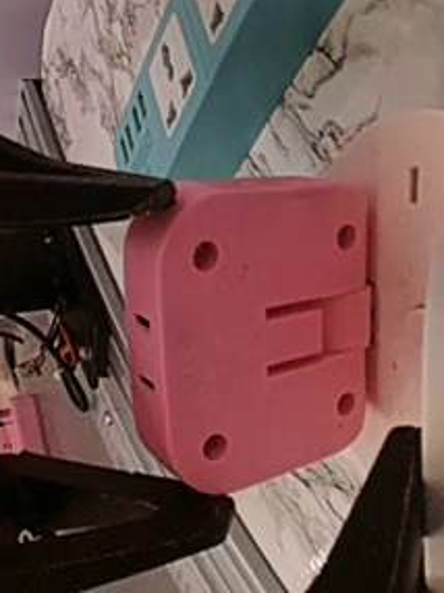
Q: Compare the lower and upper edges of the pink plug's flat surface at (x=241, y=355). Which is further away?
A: the lower edge
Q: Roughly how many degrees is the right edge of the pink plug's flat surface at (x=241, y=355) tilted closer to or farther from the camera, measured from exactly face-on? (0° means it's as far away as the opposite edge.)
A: farther from the camera by 37°
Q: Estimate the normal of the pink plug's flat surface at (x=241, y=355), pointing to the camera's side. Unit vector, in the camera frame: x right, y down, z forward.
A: (0.55, 0.22, -0.80)
